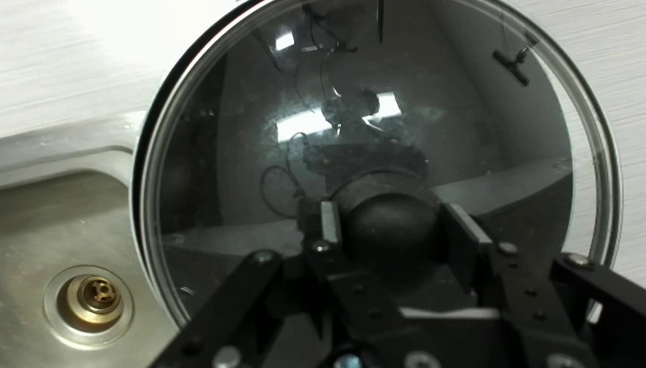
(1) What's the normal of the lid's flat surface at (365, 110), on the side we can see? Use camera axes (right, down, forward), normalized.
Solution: x=0.01, y=0.12, z=-0.99
